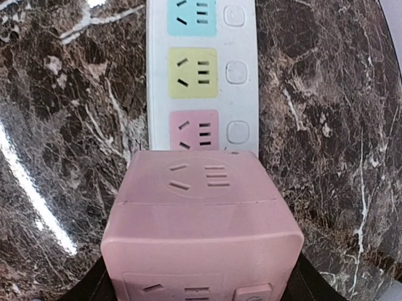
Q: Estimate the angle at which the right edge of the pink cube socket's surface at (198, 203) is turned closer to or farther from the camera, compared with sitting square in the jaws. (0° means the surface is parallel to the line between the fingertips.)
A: Farther from the camera by 3°.
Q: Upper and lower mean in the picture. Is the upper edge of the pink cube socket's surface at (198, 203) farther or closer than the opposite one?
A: Farther.
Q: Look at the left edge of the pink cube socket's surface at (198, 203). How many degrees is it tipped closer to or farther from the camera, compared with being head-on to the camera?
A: Closer to the camera by 4°.
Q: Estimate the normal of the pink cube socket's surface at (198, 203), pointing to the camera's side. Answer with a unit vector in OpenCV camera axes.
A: (0.04, -0.91, -0.42)
